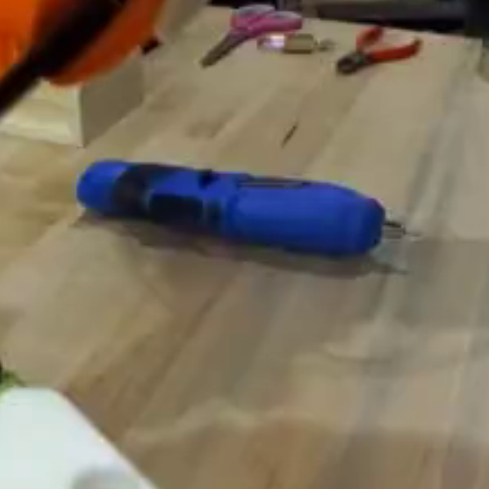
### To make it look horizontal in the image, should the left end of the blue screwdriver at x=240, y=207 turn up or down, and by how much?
turn it 10 degrees down

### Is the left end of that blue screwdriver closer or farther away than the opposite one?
farther away

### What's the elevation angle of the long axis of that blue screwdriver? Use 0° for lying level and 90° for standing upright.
1 degree

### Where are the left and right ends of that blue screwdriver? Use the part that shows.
x=78, y=179 and x=404, y=235

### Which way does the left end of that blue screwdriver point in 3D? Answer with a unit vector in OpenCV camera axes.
(-0.94, -0.18, 0.28)

